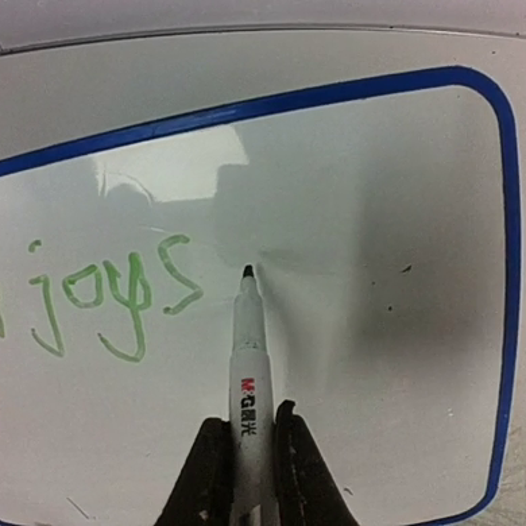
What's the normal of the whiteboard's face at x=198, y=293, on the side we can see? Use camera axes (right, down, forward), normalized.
(-0.09, 0.38, -0.92)
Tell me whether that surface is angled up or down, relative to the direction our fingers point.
up
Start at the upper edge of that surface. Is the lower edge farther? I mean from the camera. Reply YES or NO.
YES
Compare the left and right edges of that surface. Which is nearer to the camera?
the right edge
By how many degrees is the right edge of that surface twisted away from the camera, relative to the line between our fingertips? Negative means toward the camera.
-7
